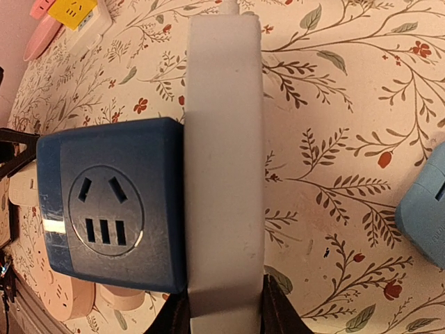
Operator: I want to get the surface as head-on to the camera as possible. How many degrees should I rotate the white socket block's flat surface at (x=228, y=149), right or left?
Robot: Turn it 1° right
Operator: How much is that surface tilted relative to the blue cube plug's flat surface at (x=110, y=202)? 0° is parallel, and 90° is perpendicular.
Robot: 3°
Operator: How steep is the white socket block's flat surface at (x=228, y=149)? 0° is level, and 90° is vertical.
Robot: 24°
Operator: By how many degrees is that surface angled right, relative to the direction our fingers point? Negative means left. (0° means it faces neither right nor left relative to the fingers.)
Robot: -2
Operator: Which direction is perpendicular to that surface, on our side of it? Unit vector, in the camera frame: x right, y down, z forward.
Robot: (-0.04, -0.01, -1.00)
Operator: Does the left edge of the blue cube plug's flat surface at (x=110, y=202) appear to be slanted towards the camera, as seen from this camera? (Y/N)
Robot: N
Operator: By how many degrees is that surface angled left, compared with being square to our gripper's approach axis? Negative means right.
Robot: 4
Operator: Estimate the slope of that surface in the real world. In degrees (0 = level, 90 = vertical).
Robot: 24°
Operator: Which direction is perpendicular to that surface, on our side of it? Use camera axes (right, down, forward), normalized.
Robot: (-0.08, 0.03, -1.00)
